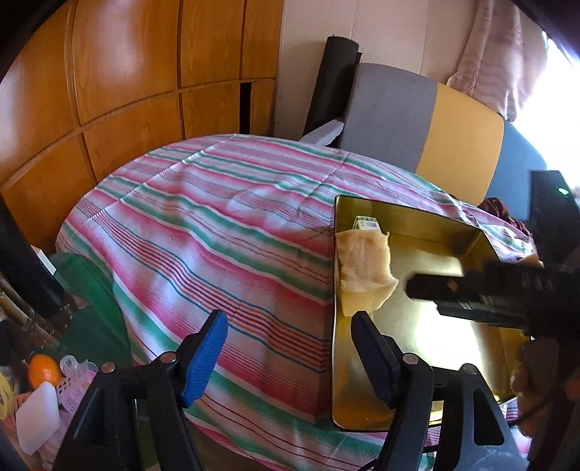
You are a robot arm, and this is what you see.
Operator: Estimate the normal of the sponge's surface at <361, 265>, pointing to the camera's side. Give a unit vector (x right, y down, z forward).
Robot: x=0.02, y=-0.67, z=-0.74
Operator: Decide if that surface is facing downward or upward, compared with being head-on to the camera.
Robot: Up.
